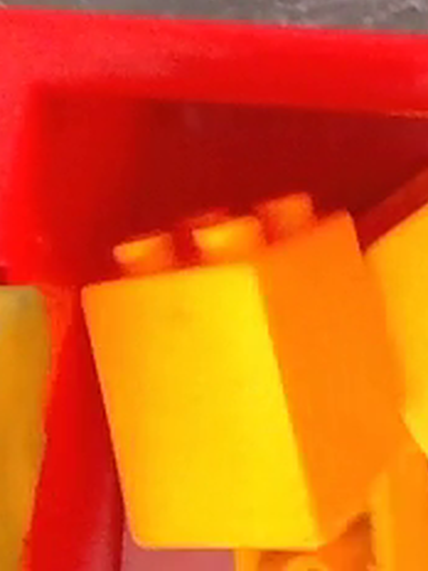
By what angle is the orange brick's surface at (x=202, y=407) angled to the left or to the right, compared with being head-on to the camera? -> 24° to the left.
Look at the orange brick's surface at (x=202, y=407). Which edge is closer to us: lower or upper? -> The upper edge.
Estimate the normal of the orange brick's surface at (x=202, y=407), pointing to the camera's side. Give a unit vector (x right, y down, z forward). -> [-0.36, 0.30, -0.88]
